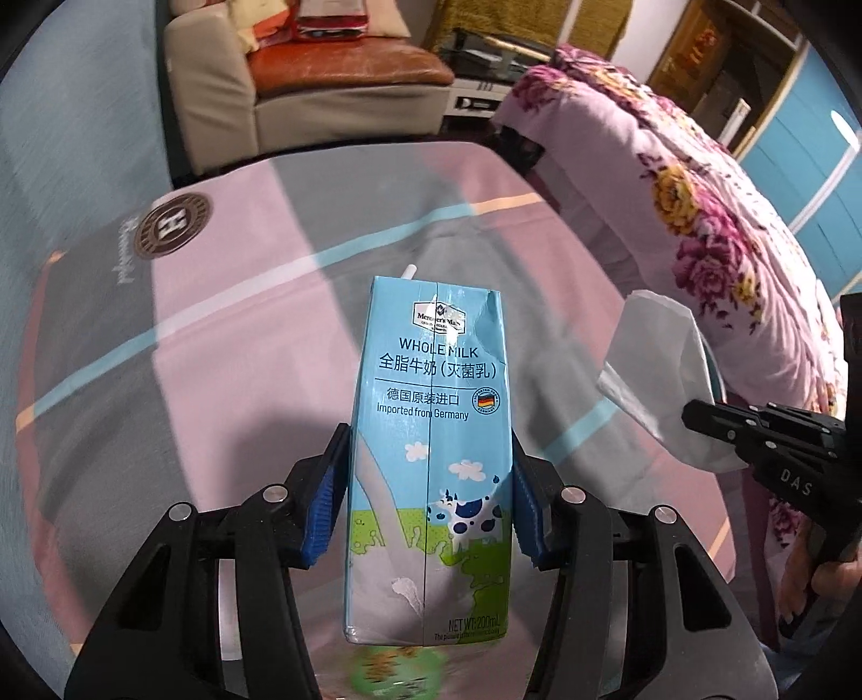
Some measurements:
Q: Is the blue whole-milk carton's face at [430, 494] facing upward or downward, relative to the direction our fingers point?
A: upward
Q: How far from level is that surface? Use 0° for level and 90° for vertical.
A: 2 degrees
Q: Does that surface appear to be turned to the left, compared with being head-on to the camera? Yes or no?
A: no
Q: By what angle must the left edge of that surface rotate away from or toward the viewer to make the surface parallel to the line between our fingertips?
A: turn it 8 degrees away from the viewer
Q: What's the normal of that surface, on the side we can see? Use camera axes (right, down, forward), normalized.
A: (0.18, -0.41, -0.90)
